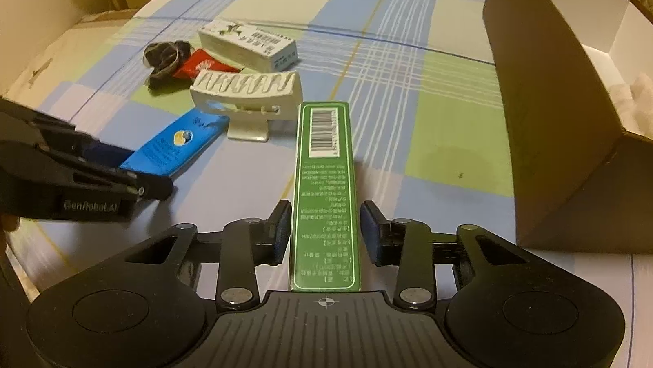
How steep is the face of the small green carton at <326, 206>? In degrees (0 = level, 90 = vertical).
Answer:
2 degrees
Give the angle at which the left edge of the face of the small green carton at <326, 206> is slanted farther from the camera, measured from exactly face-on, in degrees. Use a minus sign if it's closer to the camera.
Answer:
2
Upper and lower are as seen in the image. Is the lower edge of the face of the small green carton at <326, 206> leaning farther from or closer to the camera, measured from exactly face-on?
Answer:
closer
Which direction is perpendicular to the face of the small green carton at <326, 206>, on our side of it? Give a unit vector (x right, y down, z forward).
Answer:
[-0.04, -0.54, -0.84]
